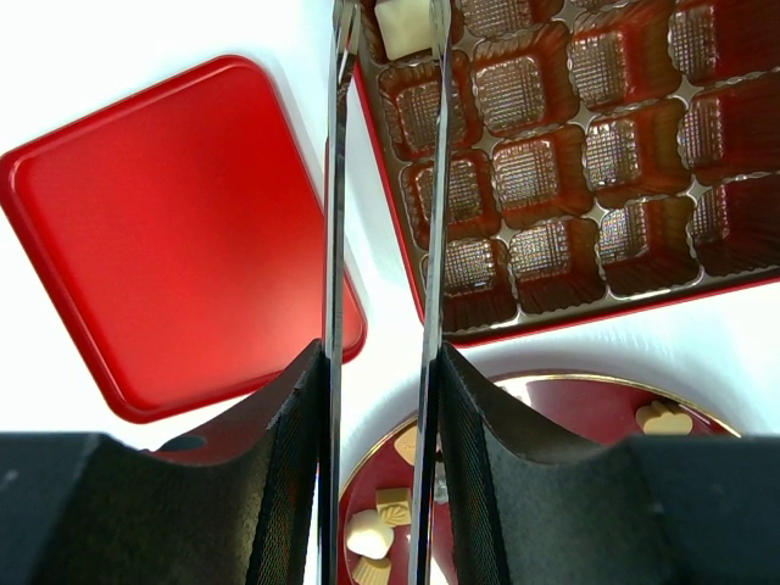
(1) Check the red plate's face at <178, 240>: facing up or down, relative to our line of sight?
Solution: down
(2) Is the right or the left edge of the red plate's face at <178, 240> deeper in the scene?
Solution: the left edge
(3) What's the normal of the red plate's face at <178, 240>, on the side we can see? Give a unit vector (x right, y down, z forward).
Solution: (-0.09, 0.27, -0.96)
